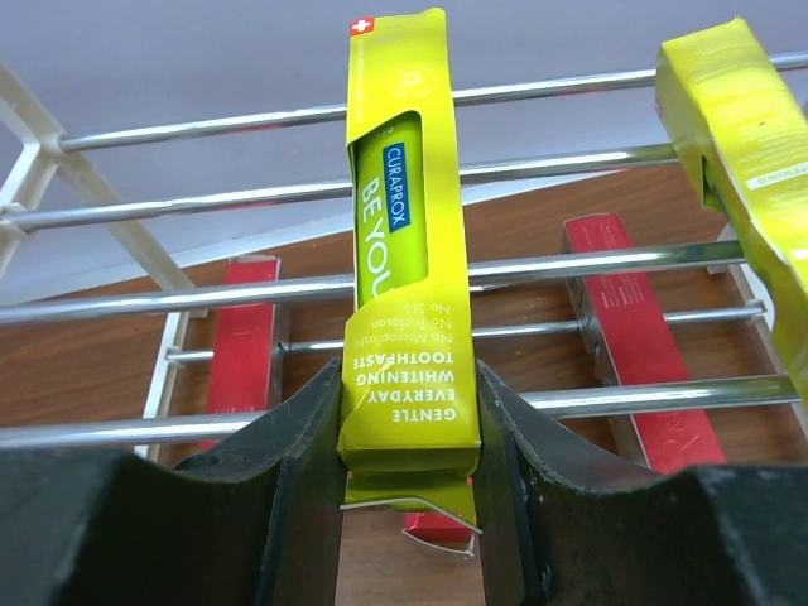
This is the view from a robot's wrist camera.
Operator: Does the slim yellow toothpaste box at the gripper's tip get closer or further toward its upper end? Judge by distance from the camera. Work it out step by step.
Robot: Ends: upper x=402, y=9; lower x=414, y=523
Axis, lower to upper (right, down, forward): (-0.02, -0.89, 0.46)
Result: Further.
